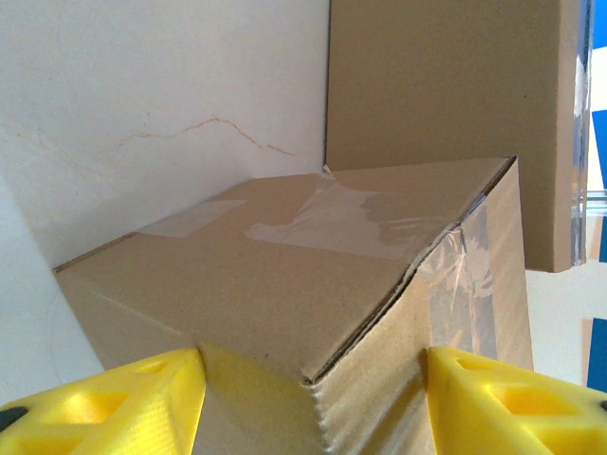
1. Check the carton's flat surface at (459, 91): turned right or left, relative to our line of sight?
Left
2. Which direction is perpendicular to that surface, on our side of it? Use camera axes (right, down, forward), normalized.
x=-0.68, y=0.01, z=-0.74
